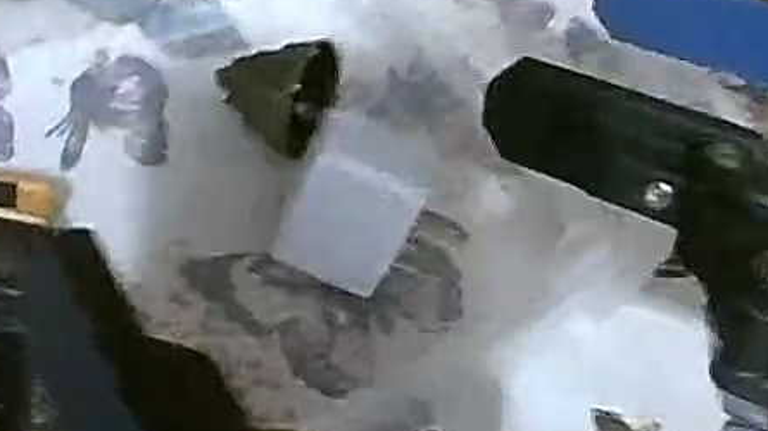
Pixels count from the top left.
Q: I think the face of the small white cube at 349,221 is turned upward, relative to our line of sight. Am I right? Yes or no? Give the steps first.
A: Normal (right, down, forward): x=-0.18, y=0.60, z=-0.78
Result: no
